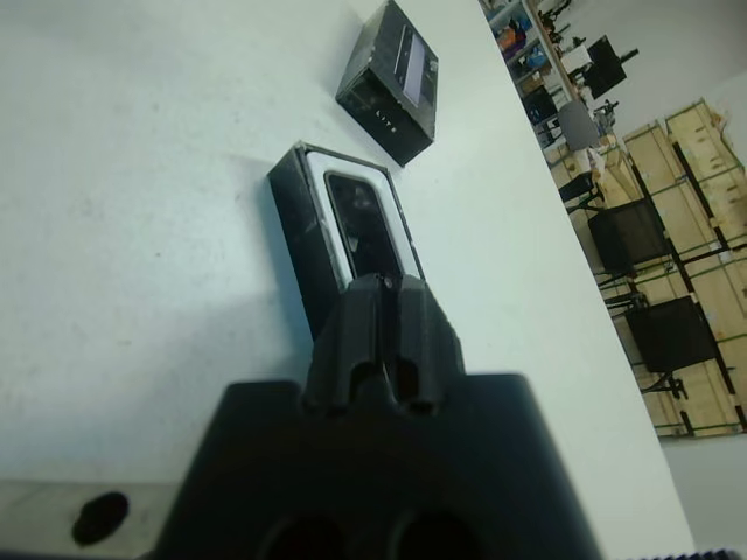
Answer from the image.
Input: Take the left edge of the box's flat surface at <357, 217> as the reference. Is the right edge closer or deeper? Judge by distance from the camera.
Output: Deeper
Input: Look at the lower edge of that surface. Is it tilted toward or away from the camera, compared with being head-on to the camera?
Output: Toward
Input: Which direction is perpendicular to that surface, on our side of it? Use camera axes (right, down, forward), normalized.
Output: [0.68, -0.34, -0.65]
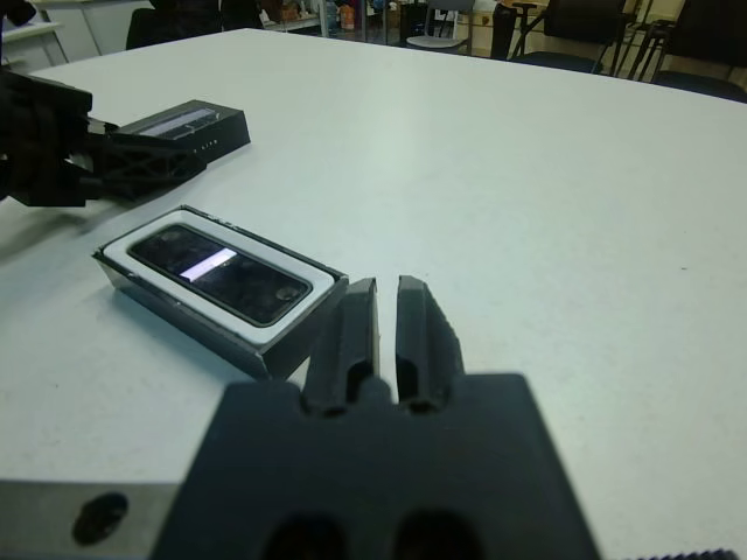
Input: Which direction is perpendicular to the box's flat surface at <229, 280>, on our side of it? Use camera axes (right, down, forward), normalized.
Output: [-0.03, -0.74, -0.67]
